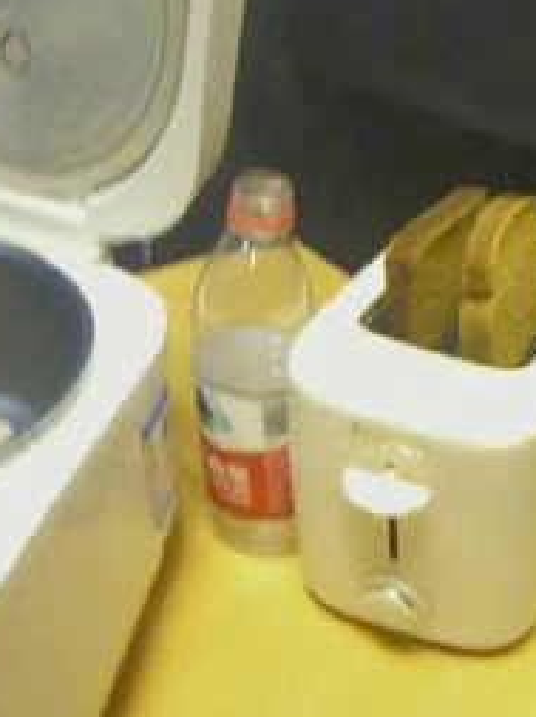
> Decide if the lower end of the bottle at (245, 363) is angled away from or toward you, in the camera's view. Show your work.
Ends: lower (248, 555); upper (267, 171)
Axis, upper to lower (right, down, forward): (-0.08, 0.91, 0.40)
Result: Away.
